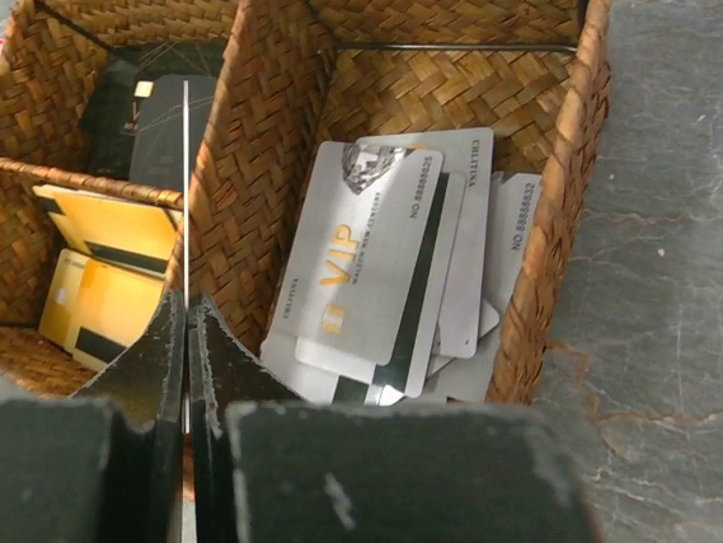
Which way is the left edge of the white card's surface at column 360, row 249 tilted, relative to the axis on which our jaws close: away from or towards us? away
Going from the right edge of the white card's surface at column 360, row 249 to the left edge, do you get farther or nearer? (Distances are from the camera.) farther
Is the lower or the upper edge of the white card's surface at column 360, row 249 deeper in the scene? upper
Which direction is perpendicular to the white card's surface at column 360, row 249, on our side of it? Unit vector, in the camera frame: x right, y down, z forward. (-0.36, -0.14, -0.92)
